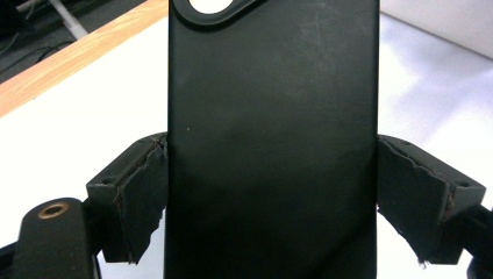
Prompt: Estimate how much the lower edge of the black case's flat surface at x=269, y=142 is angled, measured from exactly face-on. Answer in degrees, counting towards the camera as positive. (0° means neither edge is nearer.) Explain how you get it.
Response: Normal (right, down, forward): x=0.00, y=0.08, z=-1.00
Result: -5

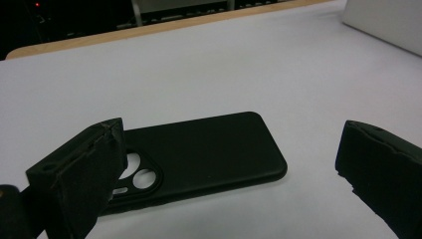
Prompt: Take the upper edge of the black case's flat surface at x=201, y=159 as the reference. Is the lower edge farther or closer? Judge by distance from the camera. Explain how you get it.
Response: Normal (right, down, forward): x=0.00, y=-0.71, z=-0.71
Result: closer

